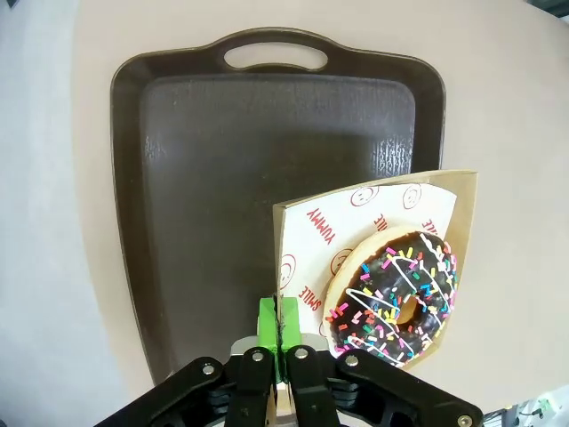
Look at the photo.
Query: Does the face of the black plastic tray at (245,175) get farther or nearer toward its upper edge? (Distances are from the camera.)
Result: Nearer.
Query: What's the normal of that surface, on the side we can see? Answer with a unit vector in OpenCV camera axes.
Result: [-0.02, 0.28, -0.96]
